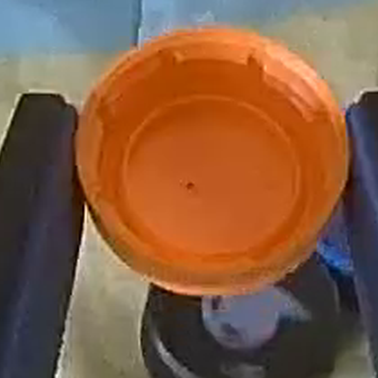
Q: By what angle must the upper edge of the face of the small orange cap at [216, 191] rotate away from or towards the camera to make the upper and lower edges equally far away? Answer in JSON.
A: {"turn": "towards", "degrees": 19}
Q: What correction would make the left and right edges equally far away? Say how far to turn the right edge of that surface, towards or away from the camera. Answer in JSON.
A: {"turn": "away", "degrees": 2}
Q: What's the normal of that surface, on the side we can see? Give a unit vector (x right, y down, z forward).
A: [-0.06, -0.34, -0.94]
